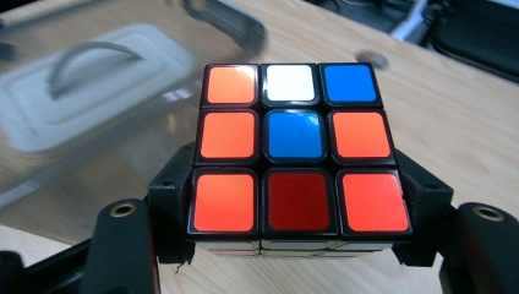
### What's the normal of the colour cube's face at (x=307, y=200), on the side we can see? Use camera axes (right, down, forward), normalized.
(-0.03, -0.43, -0.90)

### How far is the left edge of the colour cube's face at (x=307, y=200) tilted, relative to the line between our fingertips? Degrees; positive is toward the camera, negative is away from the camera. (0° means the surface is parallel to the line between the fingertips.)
-2

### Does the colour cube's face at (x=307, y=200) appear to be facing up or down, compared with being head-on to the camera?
Up.

